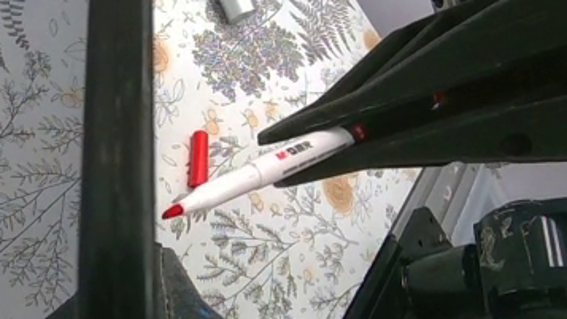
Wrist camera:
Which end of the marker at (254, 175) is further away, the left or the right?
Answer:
the right end
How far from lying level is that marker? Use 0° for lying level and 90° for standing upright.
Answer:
18°
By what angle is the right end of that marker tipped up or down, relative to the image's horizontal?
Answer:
24° up
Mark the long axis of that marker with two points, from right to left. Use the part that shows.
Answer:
(351, 131) and (162, 216)
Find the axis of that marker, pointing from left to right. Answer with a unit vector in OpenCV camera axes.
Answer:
x=0.72, y=-0.33, z=0.61
